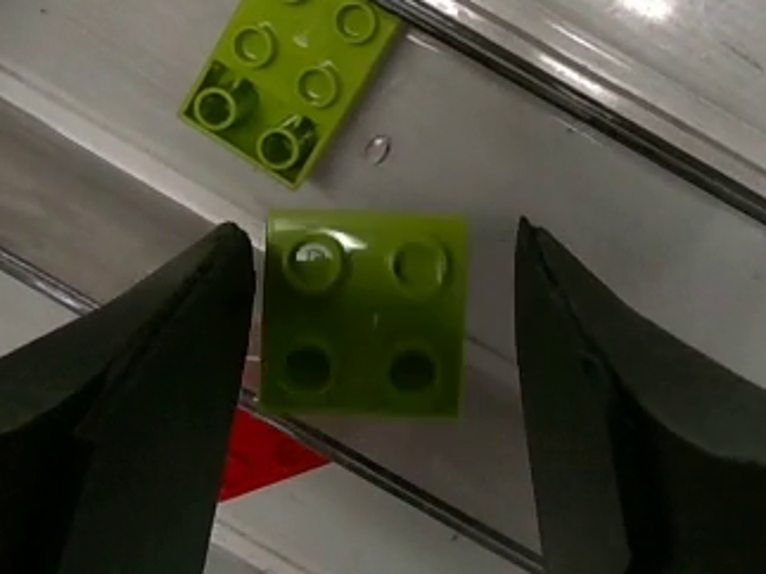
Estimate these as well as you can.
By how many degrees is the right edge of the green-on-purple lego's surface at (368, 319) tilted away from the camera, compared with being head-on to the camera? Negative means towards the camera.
-3
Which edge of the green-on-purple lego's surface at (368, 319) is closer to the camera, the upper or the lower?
Upper.
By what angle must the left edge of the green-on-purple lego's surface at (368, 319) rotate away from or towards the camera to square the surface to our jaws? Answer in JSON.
{"turn": "away", "degrees": 1}
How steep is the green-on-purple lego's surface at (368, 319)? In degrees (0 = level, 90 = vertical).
7 degrees.
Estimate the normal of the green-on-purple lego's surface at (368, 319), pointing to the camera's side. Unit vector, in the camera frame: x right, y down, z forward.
x=-0.03, y=0.32, z=-0.95
